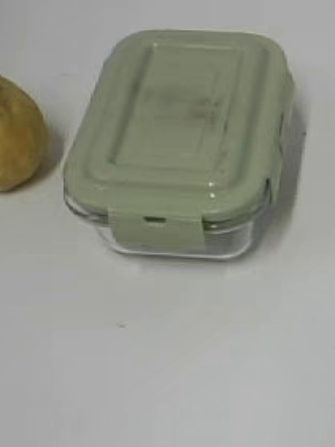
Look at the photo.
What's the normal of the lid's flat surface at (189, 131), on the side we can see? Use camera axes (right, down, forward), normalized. x=-0.15, y=-0.67, z=-0.73
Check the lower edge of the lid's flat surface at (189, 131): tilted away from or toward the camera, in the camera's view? toward
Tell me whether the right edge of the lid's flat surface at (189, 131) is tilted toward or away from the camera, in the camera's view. toward
